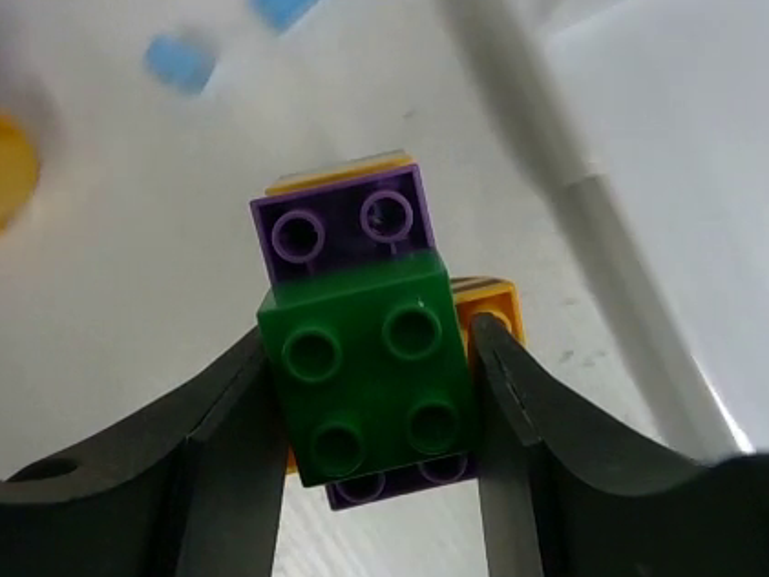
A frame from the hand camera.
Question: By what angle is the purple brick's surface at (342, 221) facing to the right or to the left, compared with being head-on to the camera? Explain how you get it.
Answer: Normal (right, down, forward): x=0.07, y=0.21, z=-0.97
Result: 1° right

